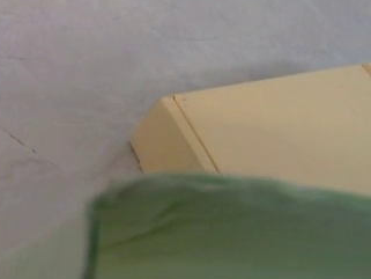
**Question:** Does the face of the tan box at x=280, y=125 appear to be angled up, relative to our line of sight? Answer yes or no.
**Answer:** yes

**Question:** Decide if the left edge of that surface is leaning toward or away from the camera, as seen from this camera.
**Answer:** toward

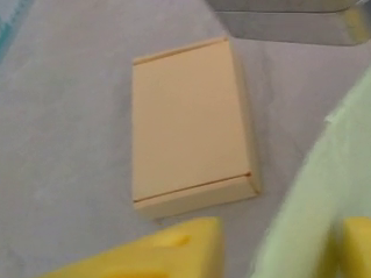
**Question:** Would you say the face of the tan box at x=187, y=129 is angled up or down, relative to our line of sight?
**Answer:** up

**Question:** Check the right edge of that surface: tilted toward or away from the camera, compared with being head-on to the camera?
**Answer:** toward

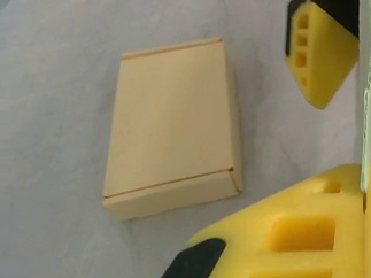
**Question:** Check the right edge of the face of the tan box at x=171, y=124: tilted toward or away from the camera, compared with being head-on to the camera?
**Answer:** toward

